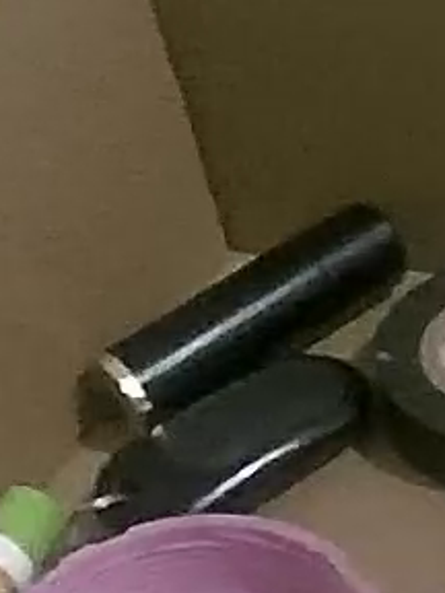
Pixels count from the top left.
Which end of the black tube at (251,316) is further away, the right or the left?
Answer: Right.
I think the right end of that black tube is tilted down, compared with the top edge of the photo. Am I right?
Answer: Nope.
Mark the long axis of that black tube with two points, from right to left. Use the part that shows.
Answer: (398,229) and (104,404)
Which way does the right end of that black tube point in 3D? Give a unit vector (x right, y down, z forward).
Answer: [0.76, -0.46, 0.45]
